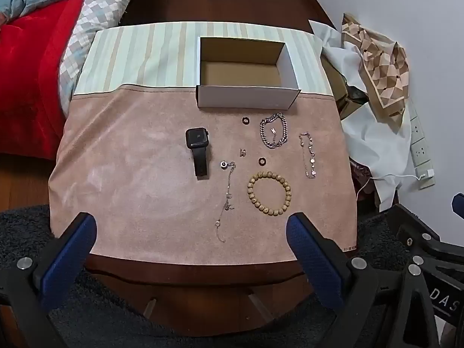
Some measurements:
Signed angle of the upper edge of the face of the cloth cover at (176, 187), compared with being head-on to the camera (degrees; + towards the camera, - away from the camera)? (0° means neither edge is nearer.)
-11
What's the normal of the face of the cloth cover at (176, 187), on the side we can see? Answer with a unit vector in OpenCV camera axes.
x=0.15, y=-0.25, z=-0.96
